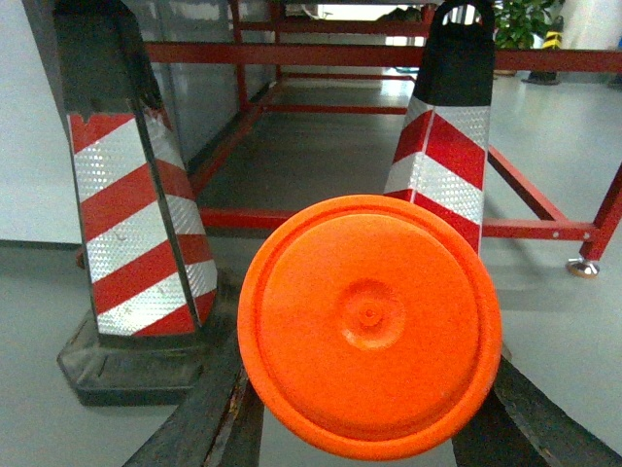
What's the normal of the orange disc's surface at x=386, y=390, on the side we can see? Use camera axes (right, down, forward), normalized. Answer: x=-0.03, y=-0.13, z=-0.99
